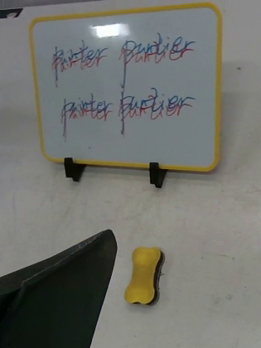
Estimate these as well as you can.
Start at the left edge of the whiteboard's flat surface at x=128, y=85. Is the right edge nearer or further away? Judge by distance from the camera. nearer
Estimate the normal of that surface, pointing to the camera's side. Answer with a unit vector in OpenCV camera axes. x=-0.52, y=0.15, z=-0.84
